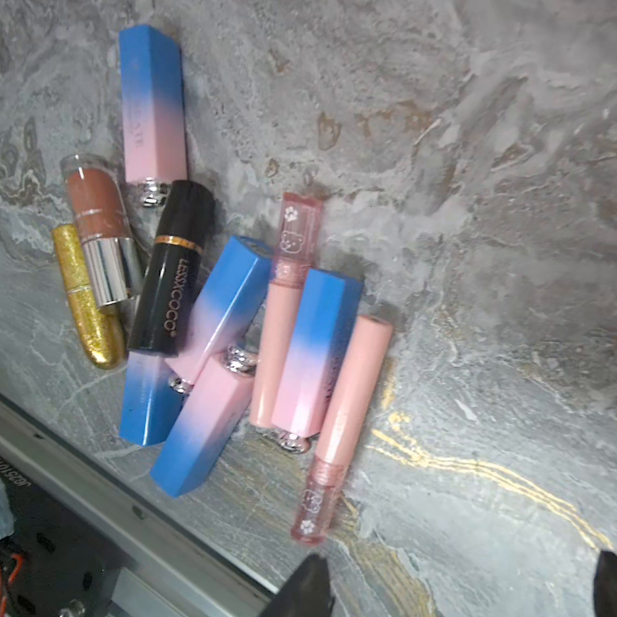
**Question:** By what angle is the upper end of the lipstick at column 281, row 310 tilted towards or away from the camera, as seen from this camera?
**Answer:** 4 deg towards the camera

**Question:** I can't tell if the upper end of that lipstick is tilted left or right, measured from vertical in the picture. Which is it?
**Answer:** right

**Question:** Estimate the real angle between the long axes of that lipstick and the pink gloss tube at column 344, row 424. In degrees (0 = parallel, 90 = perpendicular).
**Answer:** 8 deg

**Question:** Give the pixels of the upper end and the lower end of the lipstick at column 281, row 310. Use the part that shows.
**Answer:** column 305, row 196 and column 257, row 426

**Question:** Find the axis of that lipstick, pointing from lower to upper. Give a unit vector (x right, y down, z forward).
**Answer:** (0.21, -0.98, -0.06)

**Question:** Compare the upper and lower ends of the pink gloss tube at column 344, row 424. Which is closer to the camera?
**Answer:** the upper end

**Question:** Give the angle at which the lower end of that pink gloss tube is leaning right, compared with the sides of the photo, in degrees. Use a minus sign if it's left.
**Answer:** -17

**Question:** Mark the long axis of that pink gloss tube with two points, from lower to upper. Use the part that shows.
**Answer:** column 307, row 544 and column 376, row 318

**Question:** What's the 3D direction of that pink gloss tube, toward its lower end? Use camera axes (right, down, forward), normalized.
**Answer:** (-0.28, 0.94, 0.18)

